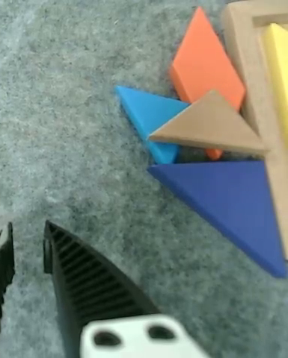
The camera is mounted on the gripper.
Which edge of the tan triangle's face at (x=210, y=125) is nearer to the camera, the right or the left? Left.
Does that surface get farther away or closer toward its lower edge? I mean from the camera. Closer.
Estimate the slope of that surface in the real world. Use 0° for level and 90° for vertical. 3 deg.
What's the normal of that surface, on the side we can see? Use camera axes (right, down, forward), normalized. x=0.22, y=-0.29, z=-0.93
